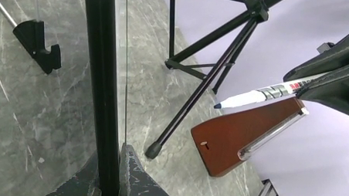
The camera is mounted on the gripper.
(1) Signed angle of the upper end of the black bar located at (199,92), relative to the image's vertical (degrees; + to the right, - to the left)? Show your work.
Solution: Ends: upper (255,19); lower (148,157)
Result: 38
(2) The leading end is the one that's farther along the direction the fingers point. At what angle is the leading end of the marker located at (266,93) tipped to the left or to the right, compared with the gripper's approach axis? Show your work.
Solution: Ends: right (327,76); left (214,107)
Axis, left to right (right, down, forward): [0.88, -0.22, 0.42]
Fingers: [-0.08, -0.74, 0.67]
Result: Right by 68 degrees.
